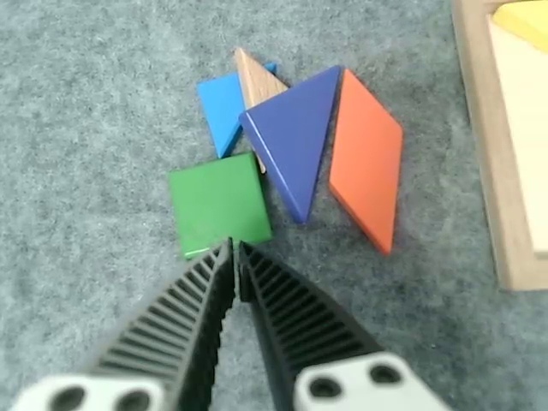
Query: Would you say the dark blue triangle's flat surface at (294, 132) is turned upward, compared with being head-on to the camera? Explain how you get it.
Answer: Normal (right, down, forward): x=0.28, y=-0.15, z=-0.95
Result: Yes.
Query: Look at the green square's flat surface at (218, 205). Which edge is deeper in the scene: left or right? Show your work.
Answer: Normal (right, down, forward): x=-0.14, y=-0.18, z=-0.97
Result: Left.
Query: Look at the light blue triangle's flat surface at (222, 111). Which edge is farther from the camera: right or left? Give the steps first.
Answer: Normal (right, down, forward): x=-0.11, y=-0.17, z=-0.98
Result: Left.
